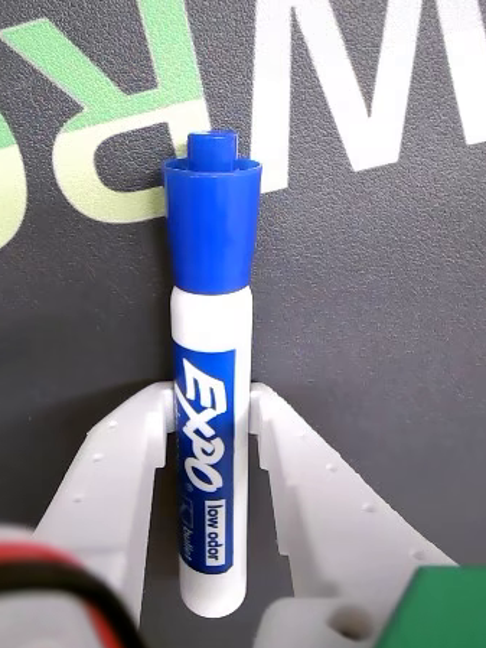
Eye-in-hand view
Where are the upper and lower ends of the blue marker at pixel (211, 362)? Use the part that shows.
(210, 132) and (212, 616)
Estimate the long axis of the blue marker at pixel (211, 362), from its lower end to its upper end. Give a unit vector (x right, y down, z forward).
x=0.03, y=-0.89, z=-0.46
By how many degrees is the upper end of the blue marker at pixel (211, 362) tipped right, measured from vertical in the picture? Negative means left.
0
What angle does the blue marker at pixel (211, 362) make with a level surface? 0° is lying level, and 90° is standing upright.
1°
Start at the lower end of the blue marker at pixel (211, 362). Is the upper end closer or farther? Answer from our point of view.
Closer
